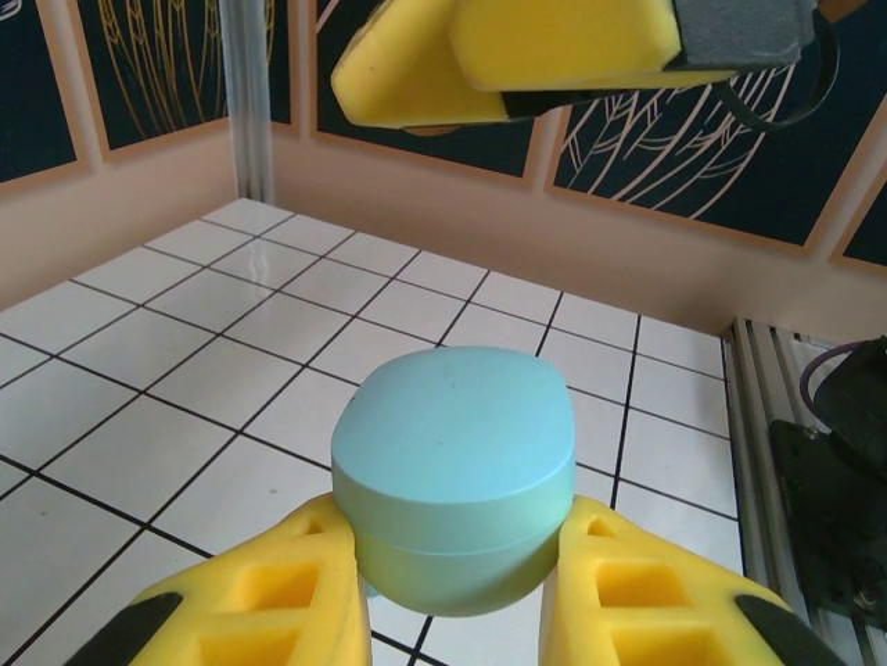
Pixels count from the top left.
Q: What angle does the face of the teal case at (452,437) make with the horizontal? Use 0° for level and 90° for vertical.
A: 11°
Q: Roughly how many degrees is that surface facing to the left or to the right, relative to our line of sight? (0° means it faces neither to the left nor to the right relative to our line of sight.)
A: Left by 3°
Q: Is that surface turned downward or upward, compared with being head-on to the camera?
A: Up
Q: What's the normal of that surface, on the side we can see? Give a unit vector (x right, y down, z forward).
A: (-0.04, -0.87, -0.49)
